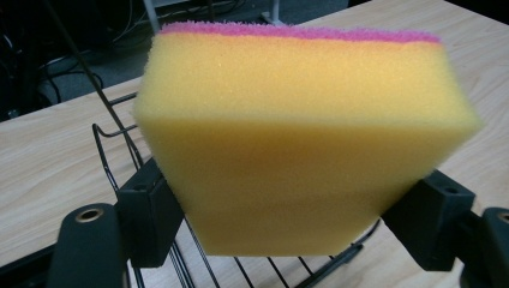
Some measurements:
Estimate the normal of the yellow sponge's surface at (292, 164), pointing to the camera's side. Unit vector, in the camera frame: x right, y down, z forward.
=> x=0.00, y=0.81, z=-0.59
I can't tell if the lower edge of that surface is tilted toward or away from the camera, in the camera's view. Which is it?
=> Away
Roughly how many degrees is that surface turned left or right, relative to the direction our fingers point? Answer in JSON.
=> {"direction": "none", "degrees": 0}
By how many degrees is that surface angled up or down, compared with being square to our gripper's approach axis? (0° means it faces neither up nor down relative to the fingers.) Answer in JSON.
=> {"direction": "down", "degrees": 36}
